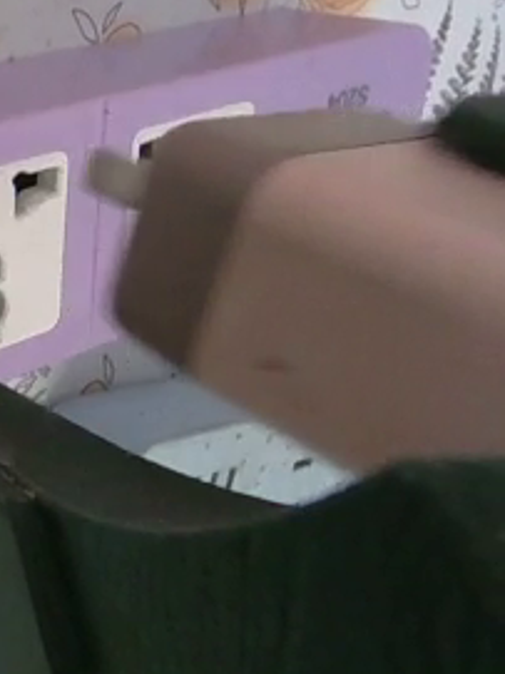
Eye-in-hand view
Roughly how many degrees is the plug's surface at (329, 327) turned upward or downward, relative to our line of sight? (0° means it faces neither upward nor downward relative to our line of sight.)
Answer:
Down by 14°.
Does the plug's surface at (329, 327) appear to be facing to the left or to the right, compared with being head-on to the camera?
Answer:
Left.
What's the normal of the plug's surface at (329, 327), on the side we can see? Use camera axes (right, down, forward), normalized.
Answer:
x=-0.51, y=0.23, z=-0.83
